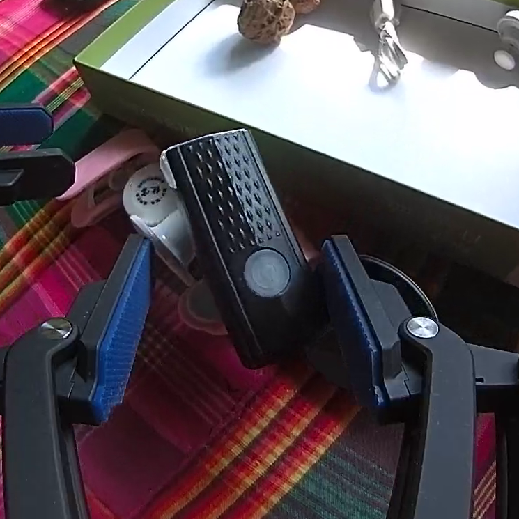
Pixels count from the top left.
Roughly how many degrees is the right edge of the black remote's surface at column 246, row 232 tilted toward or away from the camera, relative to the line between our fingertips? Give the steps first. Normal (right, down, forward): [0.32, -0.21, -0.93]
Line between the fingertips: [1.00, -0.01, 0.06]
Result: Away by 15°.
